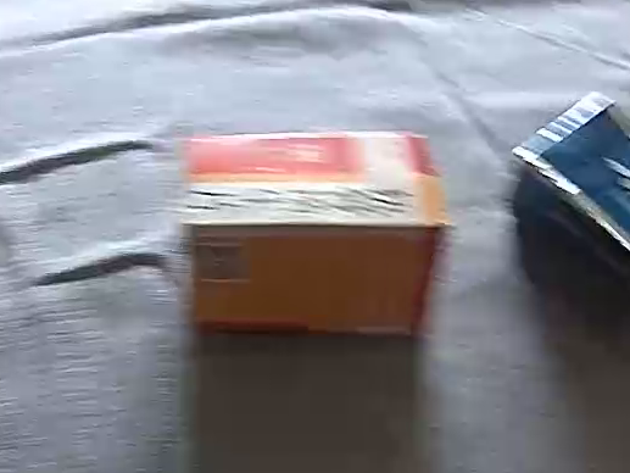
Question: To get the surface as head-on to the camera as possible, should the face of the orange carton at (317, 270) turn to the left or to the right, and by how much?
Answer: turn it to the left by 4 deg

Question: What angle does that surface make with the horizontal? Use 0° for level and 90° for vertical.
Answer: 82 deg

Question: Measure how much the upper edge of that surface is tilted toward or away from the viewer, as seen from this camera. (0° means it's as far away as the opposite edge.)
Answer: toward the viewer by 40 deg

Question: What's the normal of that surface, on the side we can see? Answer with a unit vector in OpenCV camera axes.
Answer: x=0.05, y=0.61, z=-0.79

